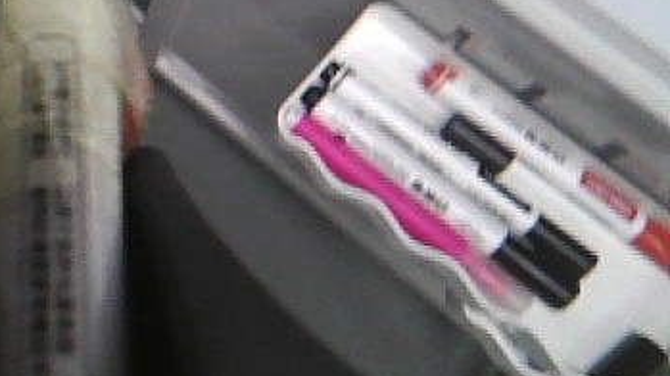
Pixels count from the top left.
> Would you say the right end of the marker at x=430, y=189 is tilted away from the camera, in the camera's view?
Yes
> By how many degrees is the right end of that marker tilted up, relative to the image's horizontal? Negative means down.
-38
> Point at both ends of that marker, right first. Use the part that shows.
x=571, y=300 and x=307, y=92
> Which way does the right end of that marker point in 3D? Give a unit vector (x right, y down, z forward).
(0.77, 0.63, 0.12)
